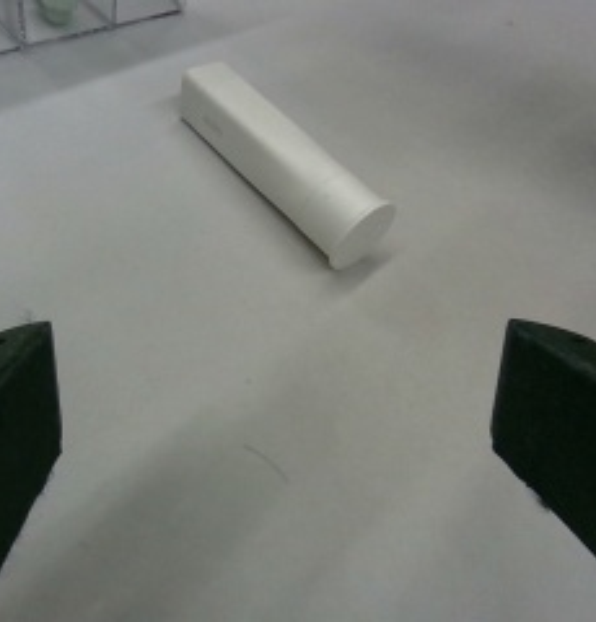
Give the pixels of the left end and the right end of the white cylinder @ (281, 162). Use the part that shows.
(186, 73) and (371, 247)
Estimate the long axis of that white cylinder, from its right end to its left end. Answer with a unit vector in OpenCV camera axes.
(-0.63, -0.70, 0.35)
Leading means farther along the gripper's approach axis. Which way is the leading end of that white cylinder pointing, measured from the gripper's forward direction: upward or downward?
upward
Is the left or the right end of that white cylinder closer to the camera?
the right end
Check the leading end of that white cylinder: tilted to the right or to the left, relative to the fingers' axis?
to the left
